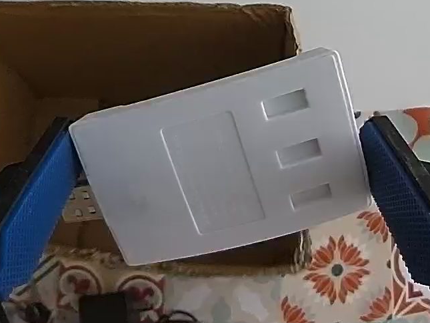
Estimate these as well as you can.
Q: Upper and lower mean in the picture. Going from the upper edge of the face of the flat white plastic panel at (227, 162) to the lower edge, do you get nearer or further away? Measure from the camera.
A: further away
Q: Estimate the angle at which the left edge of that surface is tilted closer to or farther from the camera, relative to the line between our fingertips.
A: farther by 1 degree
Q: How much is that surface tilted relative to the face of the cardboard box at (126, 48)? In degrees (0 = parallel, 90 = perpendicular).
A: 53 degrees
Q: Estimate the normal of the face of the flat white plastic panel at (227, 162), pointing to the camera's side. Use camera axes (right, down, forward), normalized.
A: x=-0.04, y=0.37, z=-0.93
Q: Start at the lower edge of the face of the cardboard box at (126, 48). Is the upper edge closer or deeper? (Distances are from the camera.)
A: closer
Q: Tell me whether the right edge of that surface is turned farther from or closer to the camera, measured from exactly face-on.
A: closer
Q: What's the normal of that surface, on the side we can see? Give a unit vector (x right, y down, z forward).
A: x=-0.08, y=0.96, z=-0.26
